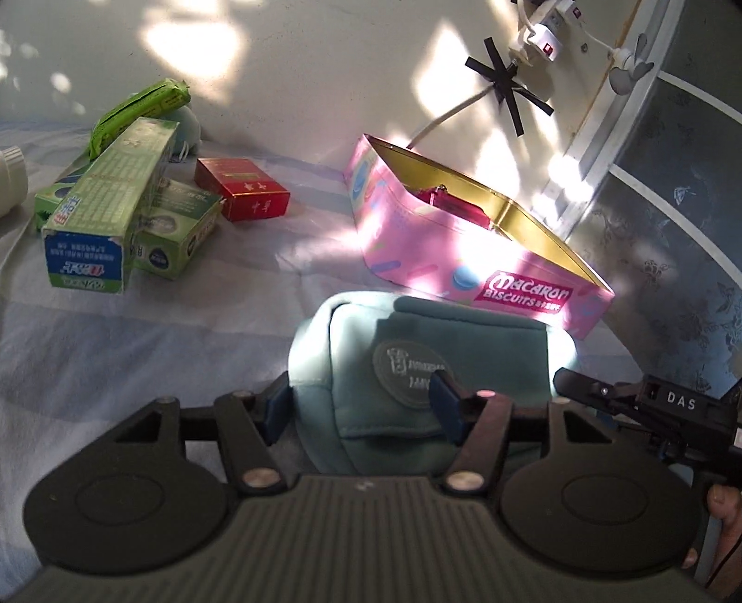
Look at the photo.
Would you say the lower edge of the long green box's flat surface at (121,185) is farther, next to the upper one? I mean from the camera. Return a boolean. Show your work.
Normal (right, down, forward): (0.42, -0.74, -0.52)
Result: False
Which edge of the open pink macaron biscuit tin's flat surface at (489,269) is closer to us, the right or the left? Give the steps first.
Normal (right, down, forward): (0.12, 0.62, -0.78)
Result: The left edge
